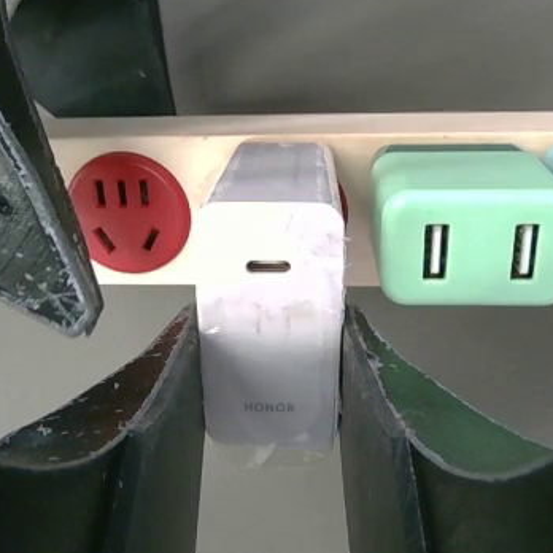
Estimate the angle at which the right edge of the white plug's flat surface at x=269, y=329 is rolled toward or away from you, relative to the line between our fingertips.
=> 4° toward
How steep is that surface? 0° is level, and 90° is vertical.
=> 20°
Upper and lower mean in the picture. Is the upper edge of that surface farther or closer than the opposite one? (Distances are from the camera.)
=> closer
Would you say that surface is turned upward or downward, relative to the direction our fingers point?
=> up
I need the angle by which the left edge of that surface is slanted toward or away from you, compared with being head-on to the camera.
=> 6° away
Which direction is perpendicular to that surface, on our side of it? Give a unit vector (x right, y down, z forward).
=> (-0.08, 0.31, -0.95)
